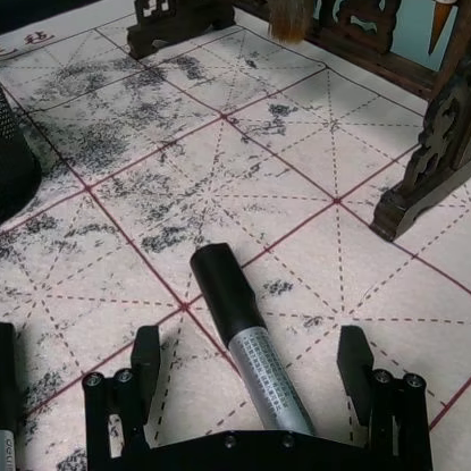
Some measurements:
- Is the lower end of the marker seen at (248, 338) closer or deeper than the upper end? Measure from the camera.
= closer
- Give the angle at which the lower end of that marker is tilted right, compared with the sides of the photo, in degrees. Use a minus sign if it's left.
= 23
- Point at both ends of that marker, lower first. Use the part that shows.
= (294, 444) and (208, 244)
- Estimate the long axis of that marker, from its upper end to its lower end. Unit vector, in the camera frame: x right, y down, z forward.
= (0.36, 0.74, -0.57)
